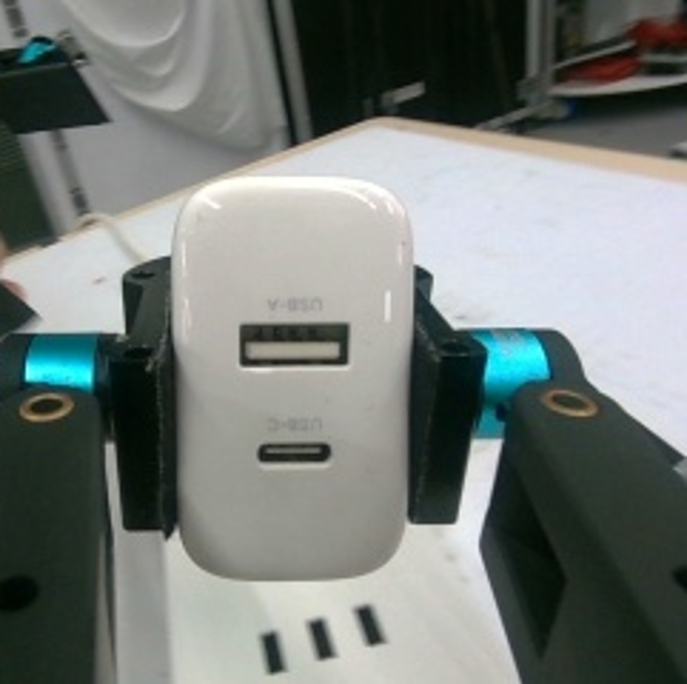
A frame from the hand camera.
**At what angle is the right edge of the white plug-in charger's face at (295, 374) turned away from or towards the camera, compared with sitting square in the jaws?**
Towards by 2°

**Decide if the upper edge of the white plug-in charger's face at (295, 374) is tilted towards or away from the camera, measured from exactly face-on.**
Towards

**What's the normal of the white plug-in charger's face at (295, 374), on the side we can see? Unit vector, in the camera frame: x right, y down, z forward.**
x=0.15, y=0.12, z=-0.98

